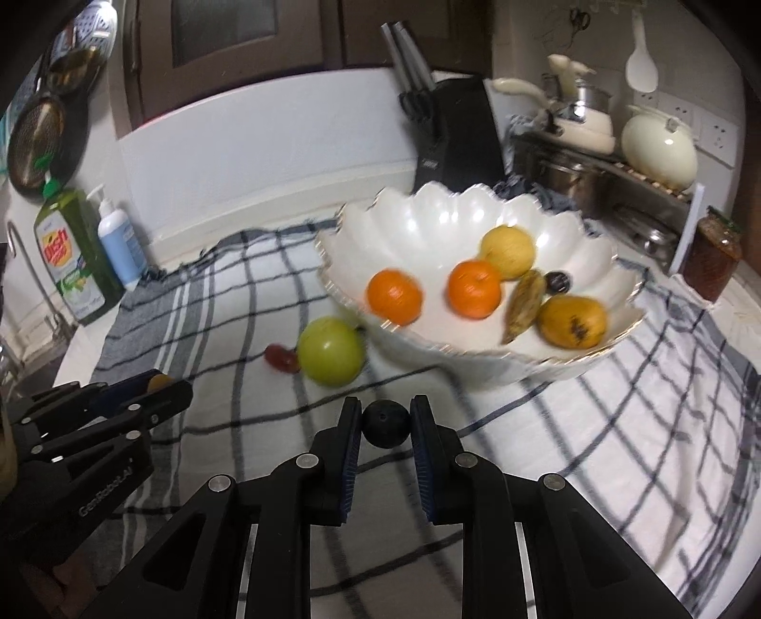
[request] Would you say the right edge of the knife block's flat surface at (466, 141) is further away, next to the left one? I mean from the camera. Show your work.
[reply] Normal (right, down, forward): x=0.39, y=0.57, z=-0.72
Result: yes
